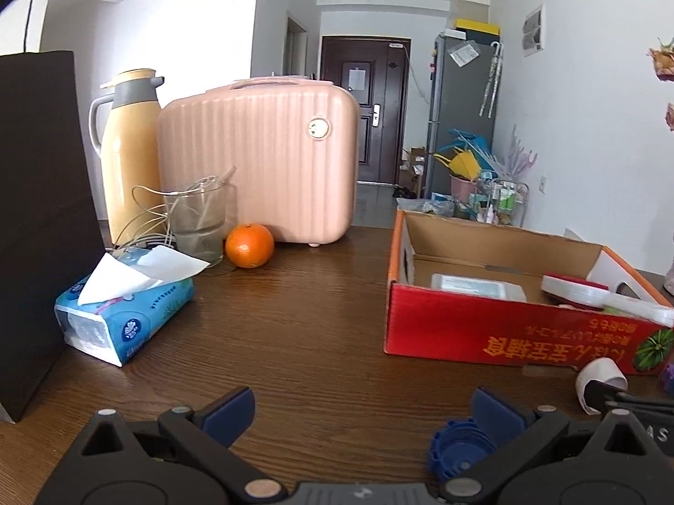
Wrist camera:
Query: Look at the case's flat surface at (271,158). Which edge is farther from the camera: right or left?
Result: Left
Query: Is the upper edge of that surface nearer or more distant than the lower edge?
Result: Nearer
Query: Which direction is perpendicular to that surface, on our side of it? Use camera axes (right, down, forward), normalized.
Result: (-0.10, 0.39, -0.91)
